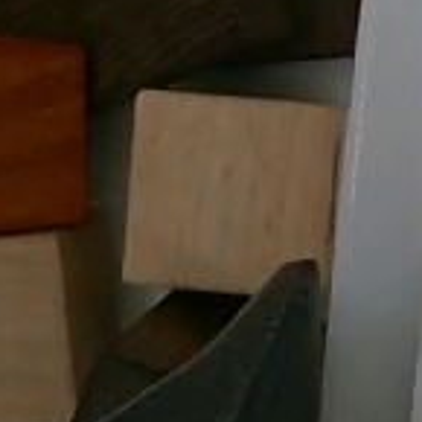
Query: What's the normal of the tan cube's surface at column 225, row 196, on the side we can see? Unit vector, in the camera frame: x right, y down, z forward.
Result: [-0.21, 0.06, -0.98]
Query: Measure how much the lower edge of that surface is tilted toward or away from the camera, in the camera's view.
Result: Away by 3 degrees.
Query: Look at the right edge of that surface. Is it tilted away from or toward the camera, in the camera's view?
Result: Toward.
